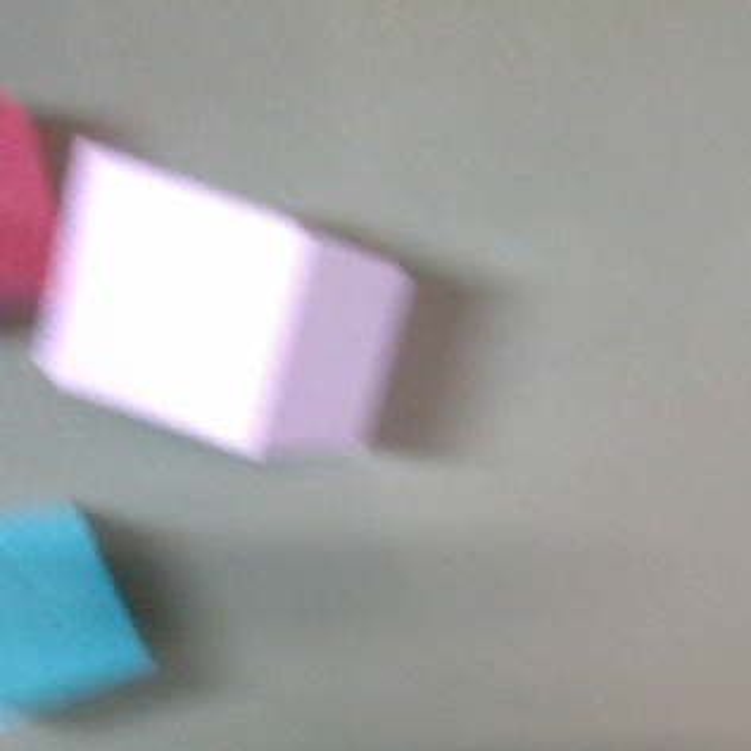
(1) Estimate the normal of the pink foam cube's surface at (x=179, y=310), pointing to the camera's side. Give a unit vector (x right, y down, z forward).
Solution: [-0.43, -0.04, -0.90]
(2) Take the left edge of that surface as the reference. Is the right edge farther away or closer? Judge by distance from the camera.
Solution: closer
